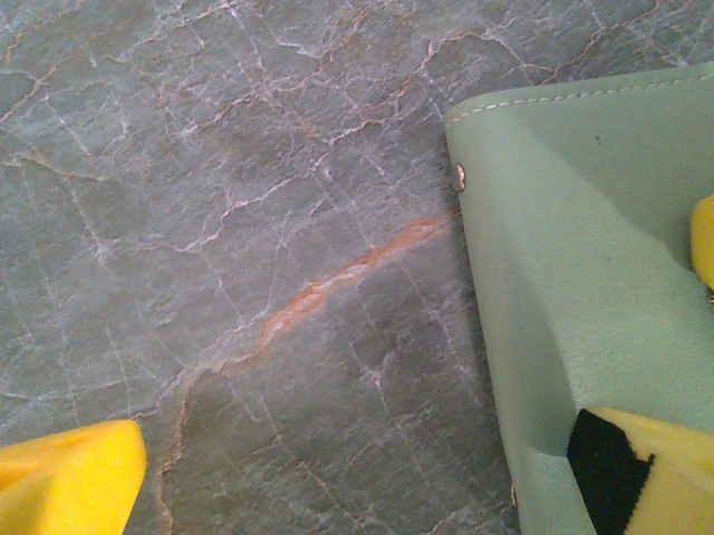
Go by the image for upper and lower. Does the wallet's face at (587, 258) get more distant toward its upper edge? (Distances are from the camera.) Yes.
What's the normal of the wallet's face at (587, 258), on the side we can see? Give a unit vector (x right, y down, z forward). x=-0.02, y=-0.12, z=-0.99
